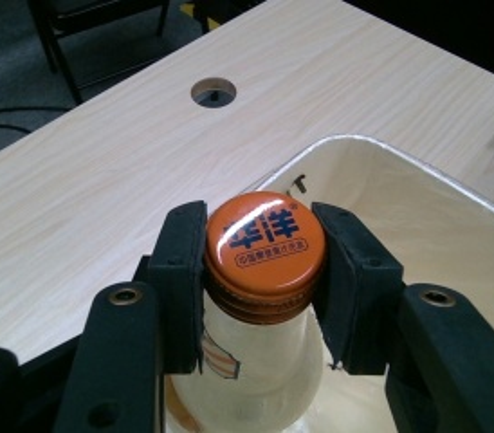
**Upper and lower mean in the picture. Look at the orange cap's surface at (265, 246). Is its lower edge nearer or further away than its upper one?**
Nearer.

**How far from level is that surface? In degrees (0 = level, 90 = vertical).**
9°.

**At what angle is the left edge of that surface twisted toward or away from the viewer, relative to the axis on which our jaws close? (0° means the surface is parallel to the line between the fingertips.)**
Away by 1°.

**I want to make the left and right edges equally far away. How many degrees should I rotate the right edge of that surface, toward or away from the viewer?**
Turn it toward the viewer by 4°.

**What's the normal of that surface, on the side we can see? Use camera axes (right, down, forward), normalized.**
[0.02, -0.65, -0.76]

